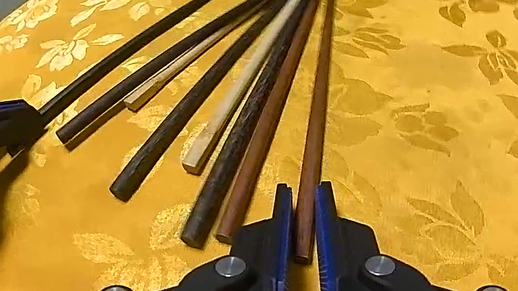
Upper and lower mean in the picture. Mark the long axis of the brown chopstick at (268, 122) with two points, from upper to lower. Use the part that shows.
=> (314, 1) and (224, 243)
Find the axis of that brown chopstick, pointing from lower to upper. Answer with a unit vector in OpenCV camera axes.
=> (0.28, -0.74, 0.61)
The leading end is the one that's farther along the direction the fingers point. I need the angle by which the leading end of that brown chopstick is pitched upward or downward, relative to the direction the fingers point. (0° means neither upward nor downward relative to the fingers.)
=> 28 degrees up
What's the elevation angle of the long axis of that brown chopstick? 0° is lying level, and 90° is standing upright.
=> 1 degree
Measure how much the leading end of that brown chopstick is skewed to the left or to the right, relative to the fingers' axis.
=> 14 degrees right
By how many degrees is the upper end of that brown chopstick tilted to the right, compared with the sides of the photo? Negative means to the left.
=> 21
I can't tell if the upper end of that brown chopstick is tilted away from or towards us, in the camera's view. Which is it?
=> Away
